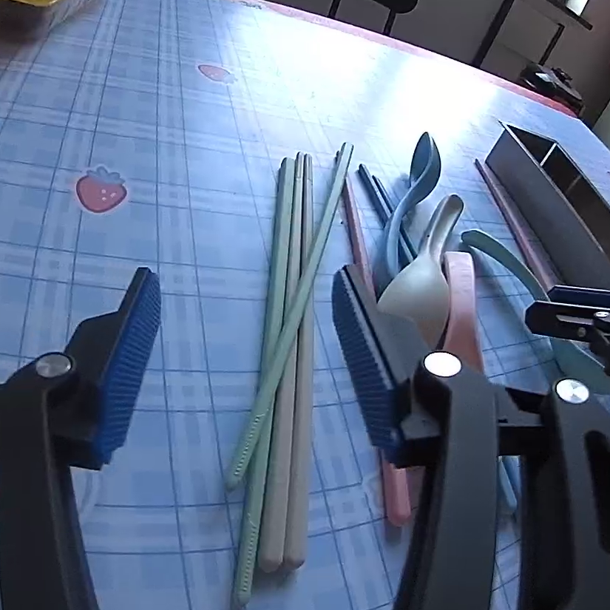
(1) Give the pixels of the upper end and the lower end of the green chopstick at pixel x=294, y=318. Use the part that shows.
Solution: x=349, y=143 and x=229, y=488
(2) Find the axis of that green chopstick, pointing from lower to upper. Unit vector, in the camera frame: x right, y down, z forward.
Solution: [0.23, -0.73, 0.65]
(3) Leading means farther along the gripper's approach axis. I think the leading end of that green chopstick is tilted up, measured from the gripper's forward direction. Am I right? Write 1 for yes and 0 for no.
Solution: 1
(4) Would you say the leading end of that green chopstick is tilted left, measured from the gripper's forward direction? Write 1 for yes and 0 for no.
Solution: 0
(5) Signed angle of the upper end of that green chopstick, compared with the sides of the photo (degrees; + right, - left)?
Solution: 19
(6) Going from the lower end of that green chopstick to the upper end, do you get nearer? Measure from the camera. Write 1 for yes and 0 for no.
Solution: 0
